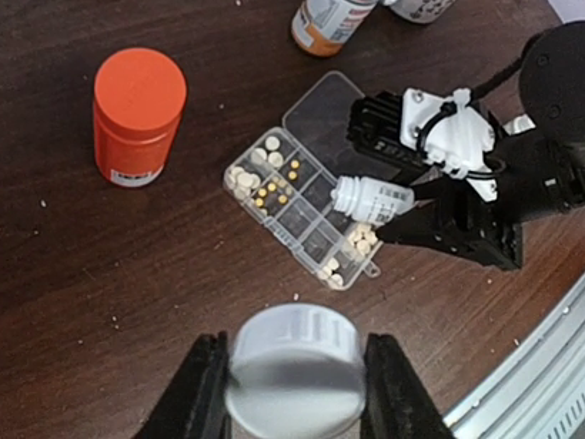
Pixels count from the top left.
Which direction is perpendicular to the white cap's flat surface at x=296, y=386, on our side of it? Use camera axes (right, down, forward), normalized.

x=-0.05, y=0.29, z=-0.95

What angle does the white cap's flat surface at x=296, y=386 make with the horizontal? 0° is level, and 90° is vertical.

39 deg

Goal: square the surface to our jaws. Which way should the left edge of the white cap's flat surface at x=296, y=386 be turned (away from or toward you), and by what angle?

turn it toward me by 3 deg

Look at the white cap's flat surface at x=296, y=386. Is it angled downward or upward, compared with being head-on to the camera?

down

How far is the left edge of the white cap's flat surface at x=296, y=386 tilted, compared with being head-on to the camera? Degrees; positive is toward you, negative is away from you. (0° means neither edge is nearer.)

-3

